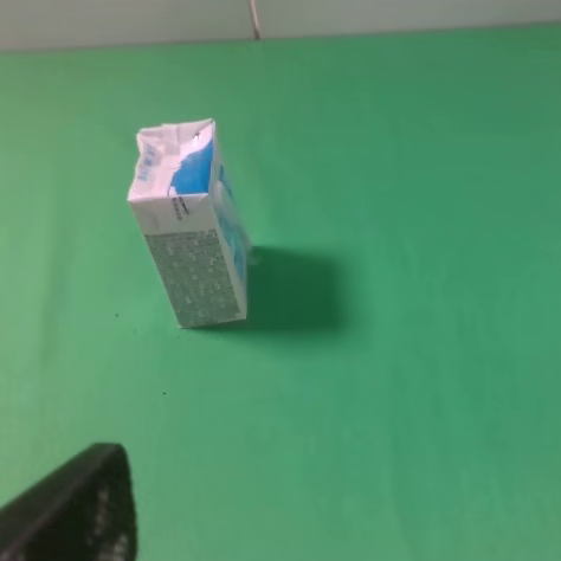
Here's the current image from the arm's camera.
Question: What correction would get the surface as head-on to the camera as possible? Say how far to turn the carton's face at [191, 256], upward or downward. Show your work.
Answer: Normal (right, down, forward): [0.06, 0.75, -0.66]
Result: turn it up by 46°

